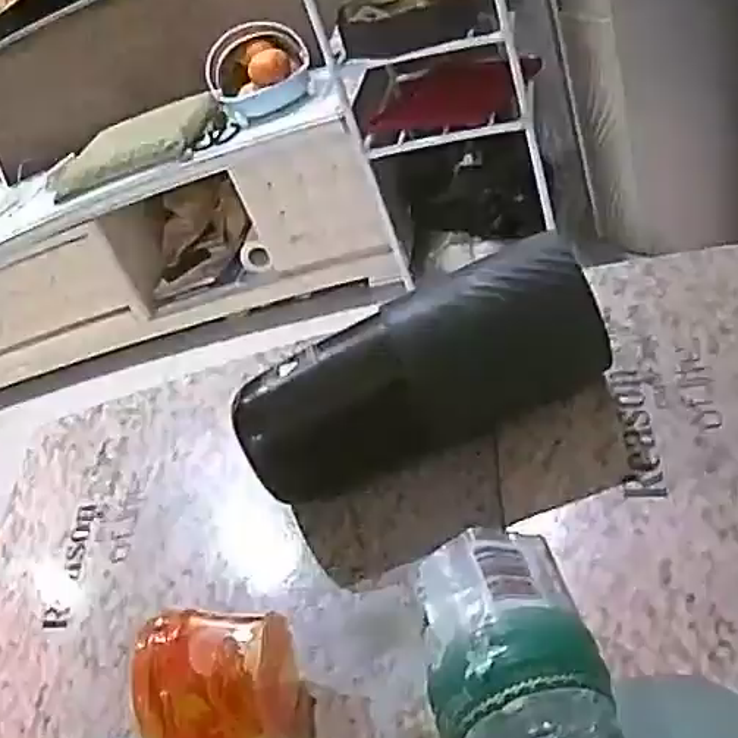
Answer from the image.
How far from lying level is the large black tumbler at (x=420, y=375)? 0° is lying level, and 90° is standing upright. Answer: 6°.
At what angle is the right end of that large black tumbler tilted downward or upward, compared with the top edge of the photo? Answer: Up by 27°.
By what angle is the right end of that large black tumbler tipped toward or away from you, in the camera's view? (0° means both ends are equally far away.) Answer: Toward by 2°.
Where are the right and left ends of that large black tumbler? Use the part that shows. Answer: (x=592, y=292) and (x=252, y=466)
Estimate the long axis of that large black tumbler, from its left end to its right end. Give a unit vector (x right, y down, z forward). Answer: [0.88, -0.46, -0.09]
